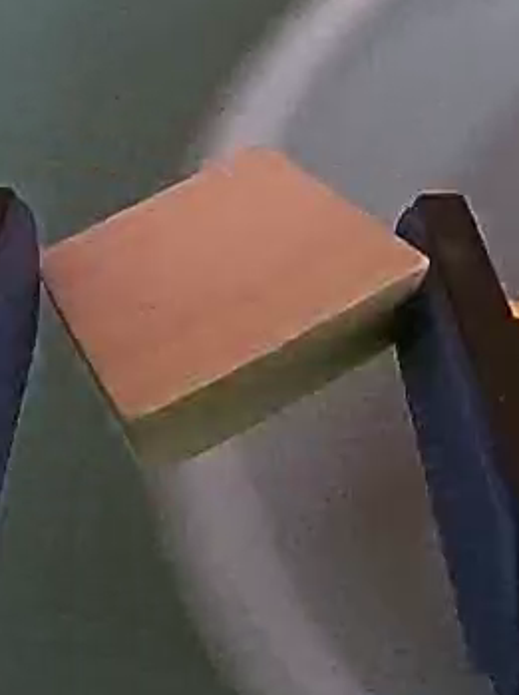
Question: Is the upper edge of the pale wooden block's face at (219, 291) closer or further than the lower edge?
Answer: further

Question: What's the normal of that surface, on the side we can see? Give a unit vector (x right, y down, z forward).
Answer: x=-0.30, y=-0.66, z=-0.69

